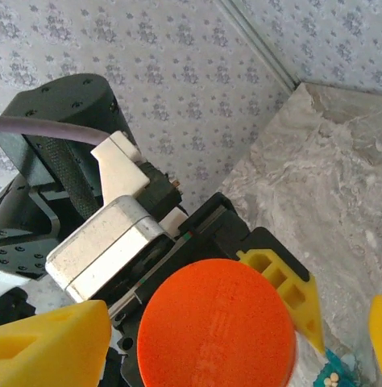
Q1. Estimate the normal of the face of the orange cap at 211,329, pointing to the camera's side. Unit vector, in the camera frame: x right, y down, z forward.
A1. (-0.22, -0.43, -0.87)

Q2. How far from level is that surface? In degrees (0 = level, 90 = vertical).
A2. 37 degrees.

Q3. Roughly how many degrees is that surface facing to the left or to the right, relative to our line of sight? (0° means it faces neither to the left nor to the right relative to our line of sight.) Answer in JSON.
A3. {"direction": "left", "degrees": 9}

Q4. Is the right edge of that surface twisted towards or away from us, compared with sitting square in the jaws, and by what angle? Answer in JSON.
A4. {"direction": "towards", "degrees": 5}

